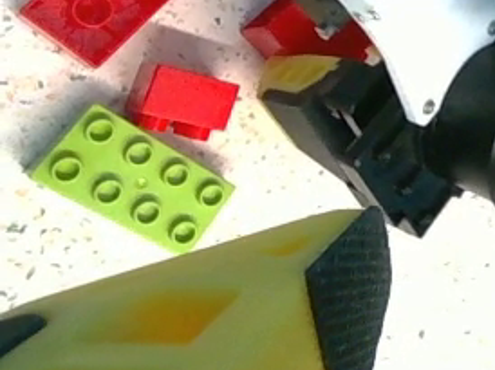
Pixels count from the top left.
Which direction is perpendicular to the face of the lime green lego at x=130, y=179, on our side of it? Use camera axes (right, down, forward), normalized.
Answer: (0.29, 0.14, -0.95)
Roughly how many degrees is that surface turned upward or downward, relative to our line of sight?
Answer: down by 7 degrees
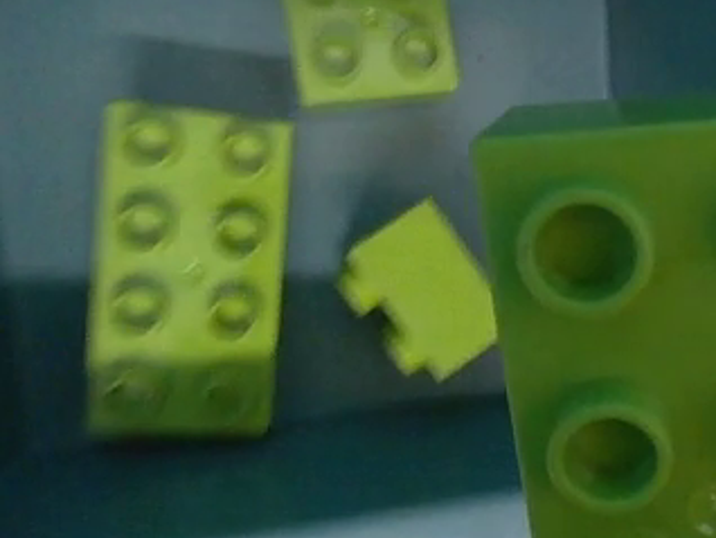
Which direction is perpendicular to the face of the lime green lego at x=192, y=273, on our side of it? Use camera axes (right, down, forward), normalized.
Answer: (0.04, 0.06, -1.00)
